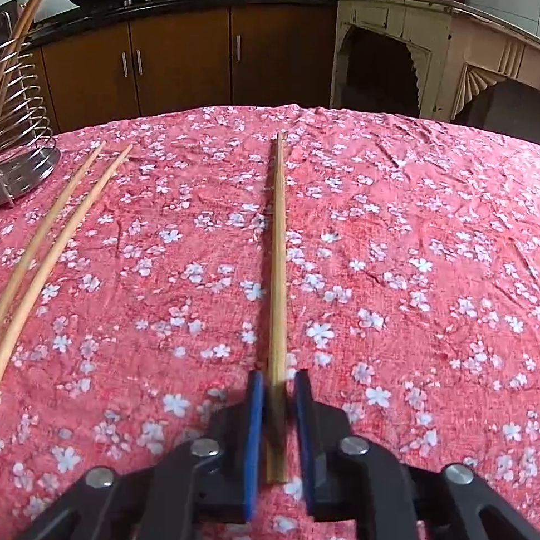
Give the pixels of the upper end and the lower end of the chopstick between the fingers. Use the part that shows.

279,131 and 276,483

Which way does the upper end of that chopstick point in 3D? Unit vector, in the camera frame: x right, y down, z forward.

(0.02, -0.70, 0.71)

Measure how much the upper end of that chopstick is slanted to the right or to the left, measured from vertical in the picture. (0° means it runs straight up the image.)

1° to the right

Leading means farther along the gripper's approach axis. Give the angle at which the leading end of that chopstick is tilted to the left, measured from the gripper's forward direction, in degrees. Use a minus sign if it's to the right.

0

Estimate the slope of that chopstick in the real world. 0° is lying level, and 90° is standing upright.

1°

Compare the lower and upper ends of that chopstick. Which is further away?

the upper end

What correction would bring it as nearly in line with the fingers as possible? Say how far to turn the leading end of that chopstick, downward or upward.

turn it 35° downward

